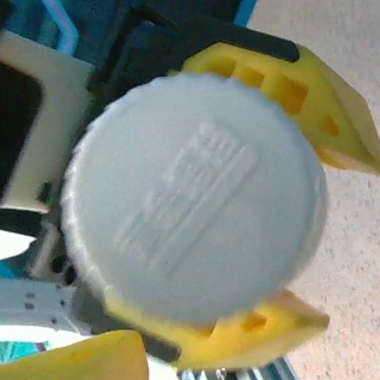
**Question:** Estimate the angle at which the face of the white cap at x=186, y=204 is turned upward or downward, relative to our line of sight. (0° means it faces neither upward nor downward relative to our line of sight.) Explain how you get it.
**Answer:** Normal (right, down, forward): (-0.24, -0.04, -0.97)
Result: upward by 1°

